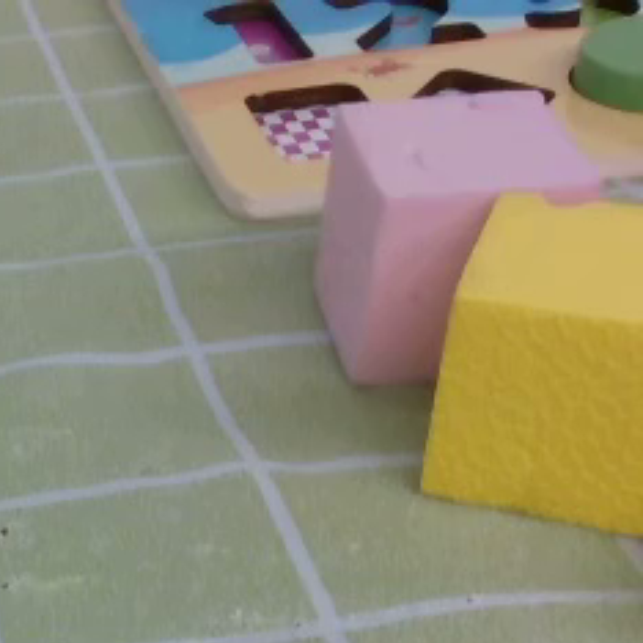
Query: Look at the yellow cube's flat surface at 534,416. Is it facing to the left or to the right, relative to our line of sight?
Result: To the left
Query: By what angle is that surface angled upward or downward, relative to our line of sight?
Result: 31 deg downward
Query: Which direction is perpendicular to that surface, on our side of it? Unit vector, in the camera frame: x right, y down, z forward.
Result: [-0.26, 0.46, -0.85]
